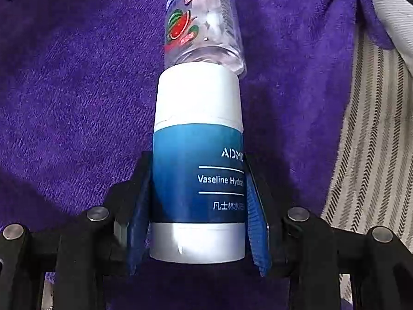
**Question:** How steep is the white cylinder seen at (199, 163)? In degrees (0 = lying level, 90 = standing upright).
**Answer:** 1 deg

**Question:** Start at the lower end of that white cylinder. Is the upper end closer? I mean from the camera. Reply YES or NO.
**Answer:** NO

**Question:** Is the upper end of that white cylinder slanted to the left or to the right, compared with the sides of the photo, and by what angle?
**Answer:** left by 1 deg

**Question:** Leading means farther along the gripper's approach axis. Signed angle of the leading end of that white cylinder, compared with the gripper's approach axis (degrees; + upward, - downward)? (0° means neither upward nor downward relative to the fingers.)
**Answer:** 51

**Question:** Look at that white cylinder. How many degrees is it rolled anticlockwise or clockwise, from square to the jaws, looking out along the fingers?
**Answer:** anticlockwise by 2 deg

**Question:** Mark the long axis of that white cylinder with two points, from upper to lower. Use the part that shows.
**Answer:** (196, 62) and (201, 263)

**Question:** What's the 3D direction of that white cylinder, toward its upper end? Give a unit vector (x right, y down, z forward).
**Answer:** (-0.03, -0.98, 0.18)

